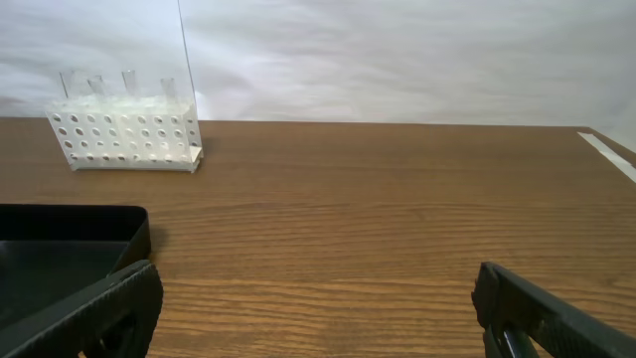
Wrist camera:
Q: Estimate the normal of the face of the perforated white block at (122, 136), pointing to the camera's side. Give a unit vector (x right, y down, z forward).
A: (0.00, 0.52, -0.85)
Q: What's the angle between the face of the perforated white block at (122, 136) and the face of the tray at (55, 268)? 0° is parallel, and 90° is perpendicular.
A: 88°
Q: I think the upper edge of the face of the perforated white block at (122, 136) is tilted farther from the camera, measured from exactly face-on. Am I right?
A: no
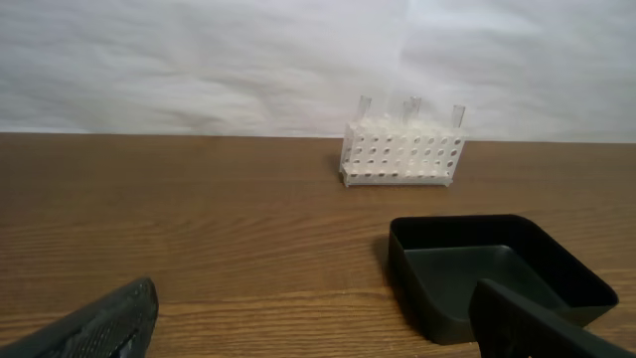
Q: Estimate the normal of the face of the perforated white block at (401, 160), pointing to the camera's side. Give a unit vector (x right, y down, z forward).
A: (0.15, 0.49, -0.86)
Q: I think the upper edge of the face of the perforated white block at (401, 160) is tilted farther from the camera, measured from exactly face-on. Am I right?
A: no
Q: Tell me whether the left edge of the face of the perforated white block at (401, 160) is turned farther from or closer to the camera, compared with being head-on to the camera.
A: closer
